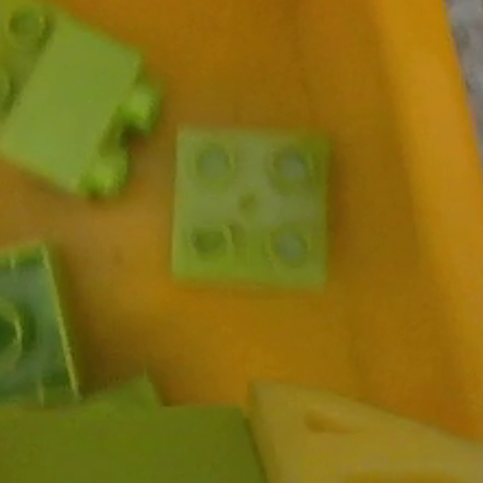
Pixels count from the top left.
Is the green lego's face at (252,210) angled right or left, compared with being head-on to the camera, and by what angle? 3 degrees right
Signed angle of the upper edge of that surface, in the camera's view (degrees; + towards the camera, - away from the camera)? -4
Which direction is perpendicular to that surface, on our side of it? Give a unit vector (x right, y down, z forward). (0.03, -0.03, -1.00)
